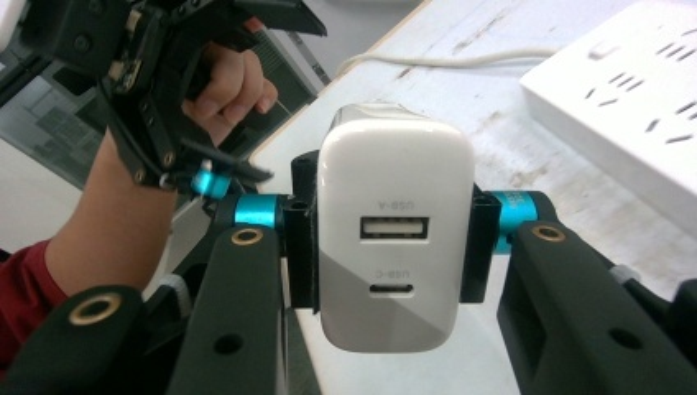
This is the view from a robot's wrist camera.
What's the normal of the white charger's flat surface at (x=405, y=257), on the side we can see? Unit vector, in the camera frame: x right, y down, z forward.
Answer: [-0.01, 0.30, -0.95]
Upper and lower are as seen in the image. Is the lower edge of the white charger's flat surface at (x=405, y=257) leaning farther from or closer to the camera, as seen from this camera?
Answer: farther from the camera
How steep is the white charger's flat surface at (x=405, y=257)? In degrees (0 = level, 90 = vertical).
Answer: 71 degrees
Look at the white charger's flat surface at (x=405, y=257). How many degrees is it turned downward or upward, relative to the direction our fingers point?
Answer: 1 degree upward
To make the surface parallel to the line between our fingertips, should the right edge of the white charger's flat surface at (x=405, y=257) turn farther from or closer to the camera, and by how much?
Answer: turn it 1 degree farther from the camera
